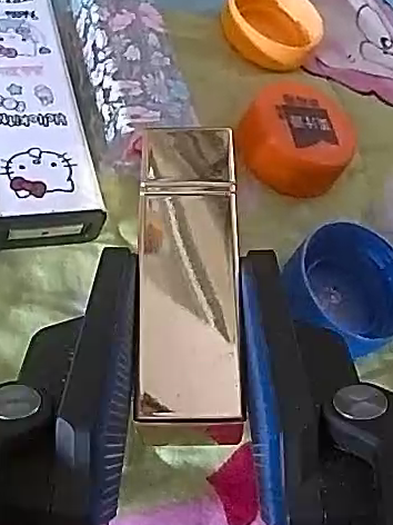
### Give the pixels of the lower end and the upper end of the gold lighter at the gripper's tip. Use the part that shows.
(187, 442) and (187, 128)

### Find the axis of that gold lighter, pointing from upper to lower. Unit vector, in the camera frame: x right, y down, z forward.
[0.00, 0.87, -0.49]

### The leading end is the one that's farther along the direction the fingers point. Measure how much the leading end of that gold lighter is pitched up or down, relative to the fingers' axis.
31 degrees up

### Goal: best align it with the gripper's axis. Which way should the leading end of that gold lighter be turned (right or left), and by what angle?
0 degrees

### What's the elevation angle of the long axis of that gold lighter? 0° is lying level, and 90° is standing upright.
0 degrees

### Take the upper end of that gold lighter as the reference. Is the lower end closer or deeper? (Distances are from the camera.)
closer

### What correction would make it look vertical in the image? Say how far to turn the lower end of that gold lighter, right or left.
0 degrees

